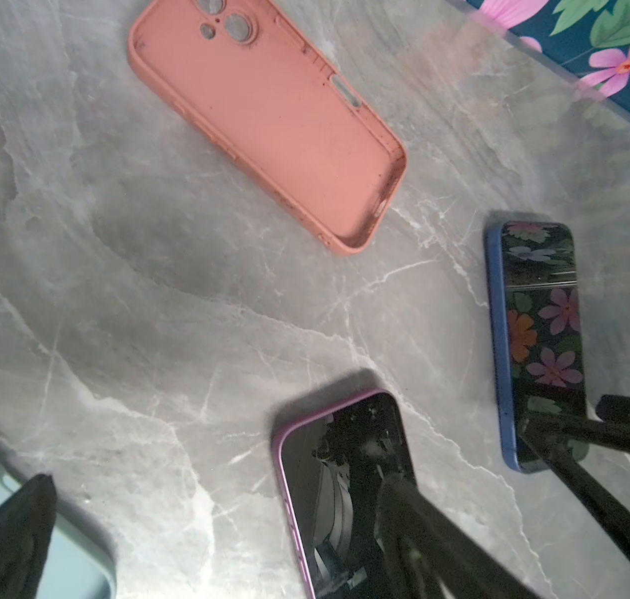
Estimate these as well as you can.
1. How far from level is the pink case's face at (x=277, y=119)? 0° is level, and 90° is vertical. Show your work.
Normal (right, down, forward): [0.53, -0.08, -0.84]
Up: [0.54, -0.09, -0.83]
Result: 1°
